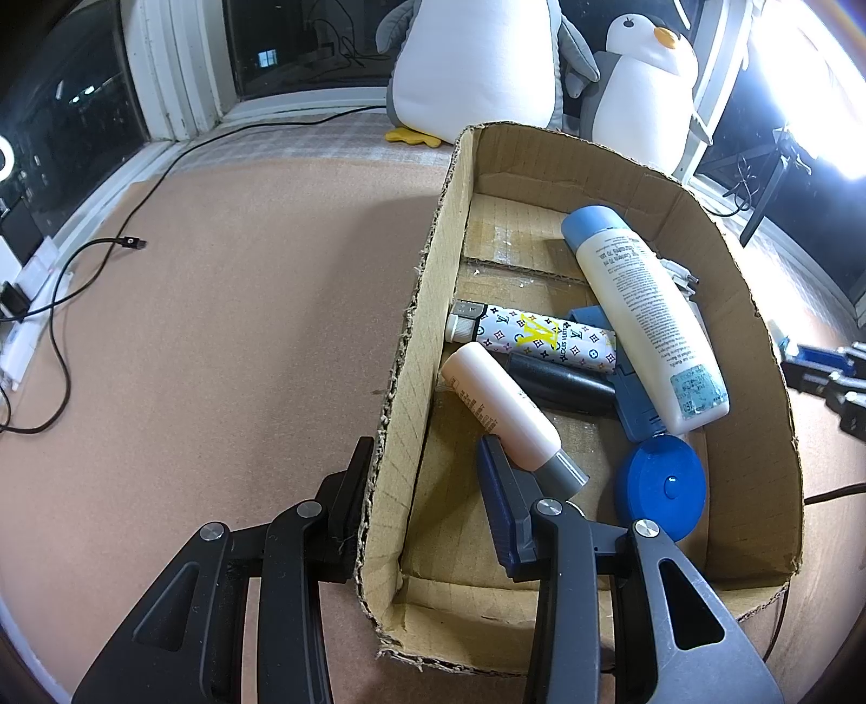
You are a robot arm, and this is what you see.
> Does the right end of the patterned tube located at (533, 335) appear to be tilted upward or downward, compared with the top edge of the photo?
down
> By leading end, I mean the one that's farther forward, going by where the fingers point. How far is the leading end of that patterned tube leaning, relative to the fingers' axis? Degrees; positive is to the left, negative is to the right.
73
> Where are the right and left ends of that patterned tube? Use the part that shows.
(617, 354) and (448, 318)
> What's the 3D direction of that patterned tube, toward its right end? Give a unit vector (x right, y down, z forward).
(0.95, 0.20, -0.22)
